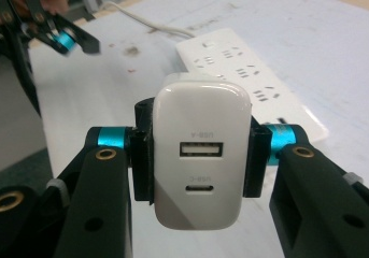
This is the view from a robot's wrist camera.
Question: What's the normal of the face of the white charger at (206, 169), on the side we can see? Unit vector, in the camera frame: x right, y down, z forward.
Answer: x=0.02, y=0.24, z=-0.97

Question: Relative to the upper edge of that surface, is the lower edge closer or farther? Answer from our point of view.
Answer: farther

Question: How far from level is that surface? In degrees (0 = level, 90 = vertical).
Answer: 53°

